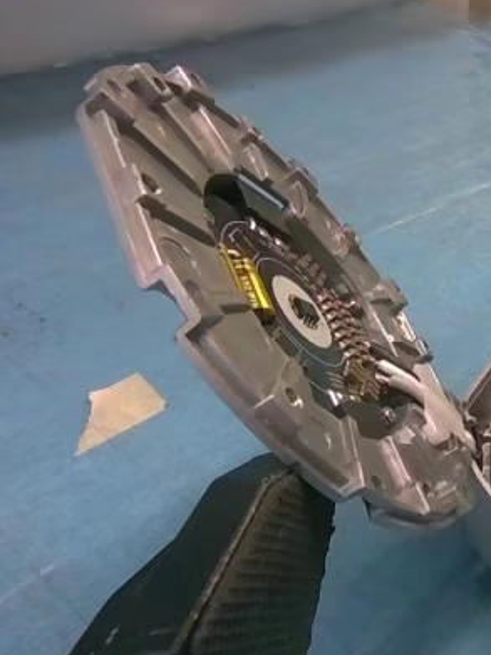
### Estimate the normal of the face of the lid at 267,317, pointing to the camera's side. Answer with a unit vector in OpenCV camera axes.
x=0.73, y=-0.59, z=-0.35

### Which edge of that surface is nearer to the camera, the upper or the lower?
lower

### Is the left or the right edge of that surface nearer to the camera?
left

